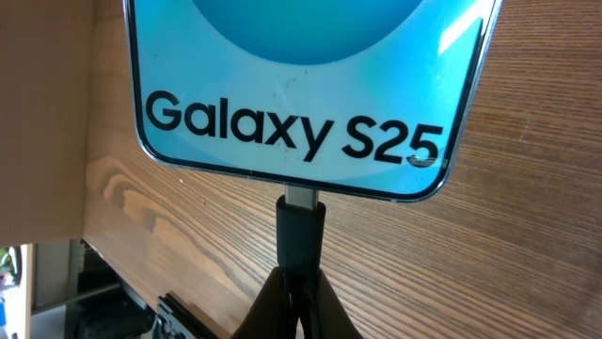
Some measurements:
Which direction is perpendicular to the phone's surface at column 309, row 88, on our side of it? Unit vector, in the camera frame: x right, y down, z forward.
(-0.15, 0.31, -0.94)
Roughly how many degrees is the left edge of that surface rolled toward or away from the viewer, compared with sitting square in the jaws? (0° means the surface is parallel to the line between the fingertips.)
away from the viewer by 9°
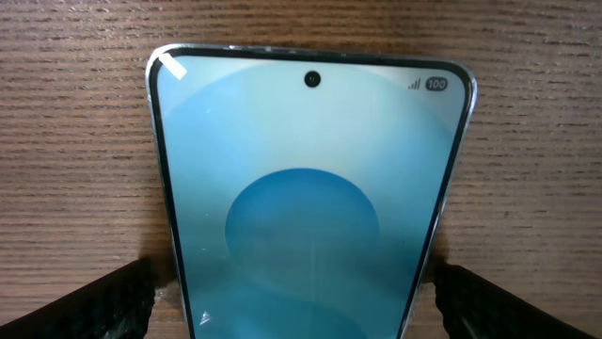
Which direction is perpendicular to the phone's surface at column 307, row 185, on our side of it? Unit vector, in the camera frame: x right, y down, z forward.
(0.03, 0.40, -0.92)
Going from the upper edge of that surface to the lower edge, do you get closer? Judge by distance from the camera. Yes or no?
no
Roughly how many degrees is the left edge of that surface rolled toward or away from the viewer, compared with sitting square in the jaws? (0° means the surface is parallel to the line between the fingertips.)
toward the viewer by 2°
